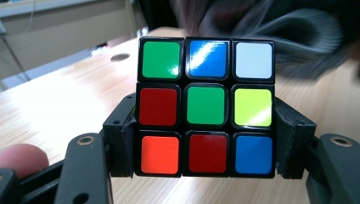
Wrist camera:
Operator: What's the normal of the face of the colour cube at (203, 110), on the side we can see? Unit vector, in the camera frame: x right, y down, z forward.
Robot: (-0.03, -0.06, -1.00)
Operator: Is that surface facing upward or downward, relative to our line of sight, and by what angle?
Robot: upward by 1 degree
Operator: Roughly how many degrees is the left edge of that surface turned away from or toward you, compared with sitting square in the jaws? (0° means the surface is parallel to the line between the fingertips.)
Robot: away from me by 2 degrees
